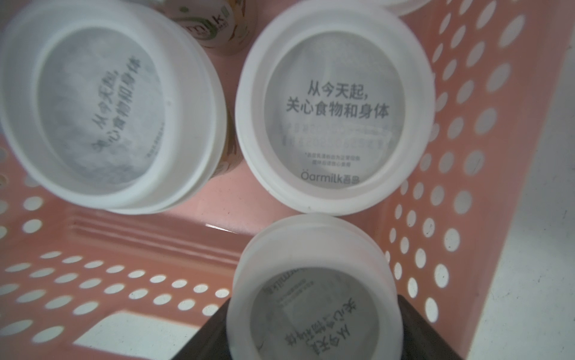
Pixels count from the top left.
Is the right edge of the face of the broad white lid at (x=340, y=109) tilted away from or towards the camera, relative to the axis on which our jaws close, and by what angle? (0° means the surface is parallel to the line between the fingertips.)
2° towards
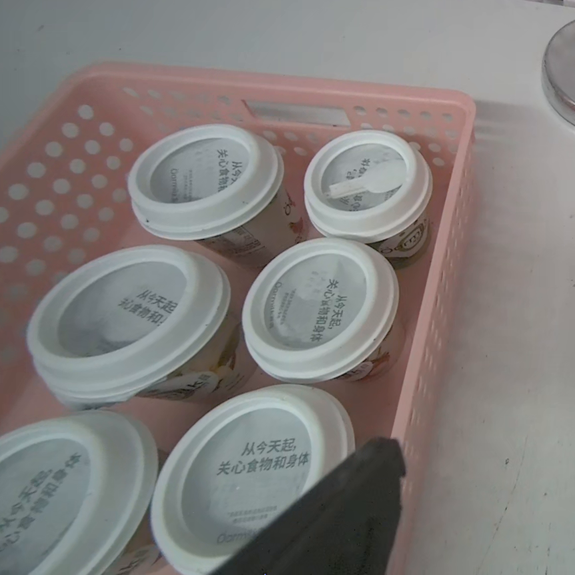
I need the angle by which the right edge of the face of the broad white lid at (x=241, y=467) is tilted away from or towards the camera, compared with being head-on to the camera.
27° towards
